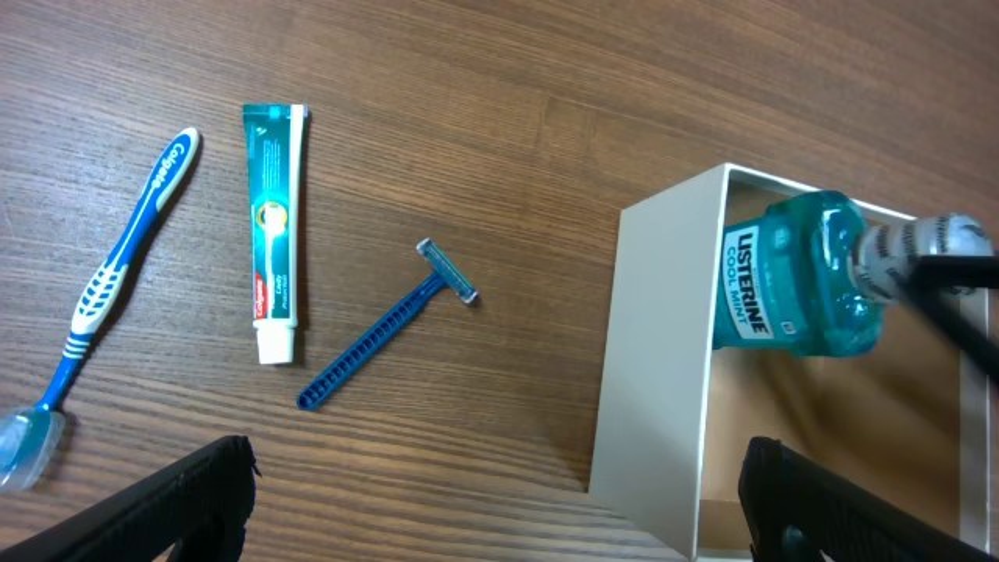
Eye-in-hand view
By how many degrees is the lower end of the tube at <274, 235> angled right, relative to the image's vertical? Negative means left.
1

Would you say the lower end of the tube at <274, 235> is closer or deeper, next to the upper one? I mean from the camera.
closer

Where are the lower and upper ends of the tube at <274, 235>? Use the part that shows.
<276, 363> and <273, 101>

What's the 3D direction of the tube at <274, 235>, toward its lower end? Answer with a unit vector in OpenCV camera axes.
(0.09, 0.98, -0.19)

